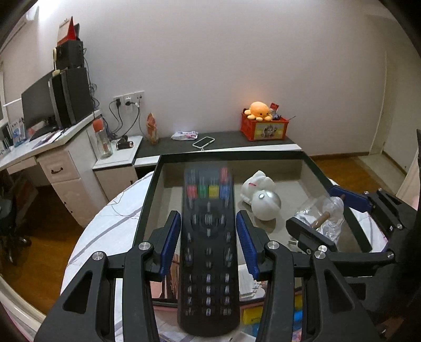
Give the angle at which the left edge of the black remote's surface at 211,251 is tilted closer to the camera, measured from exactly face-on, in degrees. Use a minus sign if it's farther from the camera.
1
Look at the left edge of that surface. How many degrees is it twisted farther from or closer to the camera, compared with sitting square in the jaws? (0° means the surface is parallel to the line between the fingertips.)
2° farther
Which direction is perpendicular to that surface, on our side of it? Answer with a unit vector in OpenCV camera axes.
x=0.01, y=-0.51, z=-0.86
